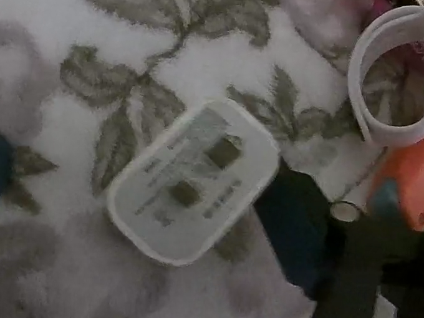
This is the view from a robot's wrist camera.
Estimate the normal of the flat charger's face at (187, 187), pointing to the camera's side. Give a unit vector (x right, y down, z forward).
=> [0.28, -0.13, -0.95]
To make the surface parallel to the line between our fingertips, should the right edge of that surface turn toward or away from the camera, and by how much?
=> Turn it toward the camera by 2 deg.
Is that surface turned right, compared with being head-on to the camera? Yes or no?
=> Yes.
